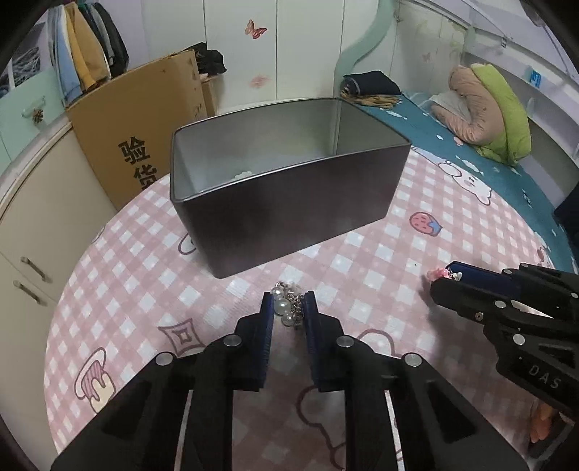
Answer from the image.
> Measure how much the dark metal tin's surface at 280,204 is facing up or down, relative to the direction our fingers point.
Down by 38 degrees.
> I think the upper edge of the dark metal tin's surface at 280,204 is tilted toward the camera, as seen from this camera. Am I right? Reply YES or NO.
YES
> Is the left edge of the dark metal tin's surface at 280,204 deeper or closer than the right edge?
Closer.
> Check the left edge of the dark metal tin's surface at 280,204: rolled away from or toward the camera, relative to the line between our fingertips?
Toward the camera.
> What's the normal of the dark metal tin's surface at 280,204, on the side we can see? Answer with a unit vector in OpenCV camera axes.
x=0.40, y=0.72, z=-0.57
